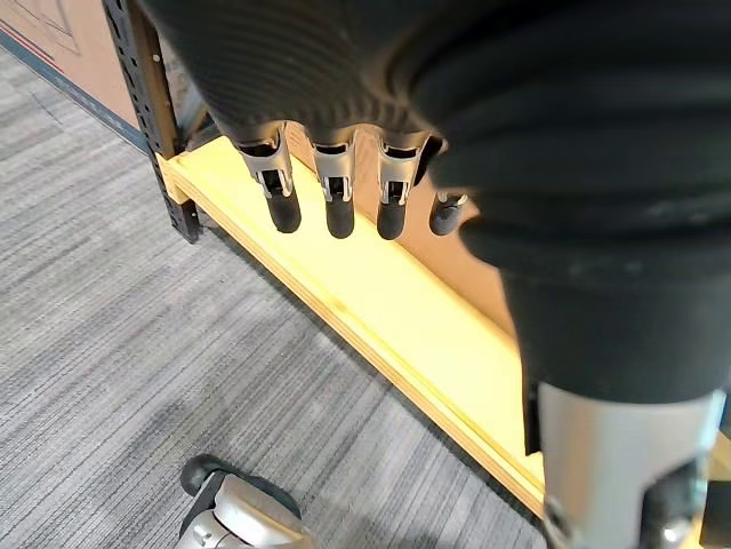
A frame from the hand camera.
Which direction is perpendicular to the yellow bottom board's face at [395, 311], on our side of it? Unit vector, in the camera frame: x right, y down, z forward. [0.25, -0.41, -0.88]
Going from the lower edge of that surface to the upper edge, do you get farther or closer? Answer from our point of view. farther
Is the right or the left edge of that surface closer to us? left
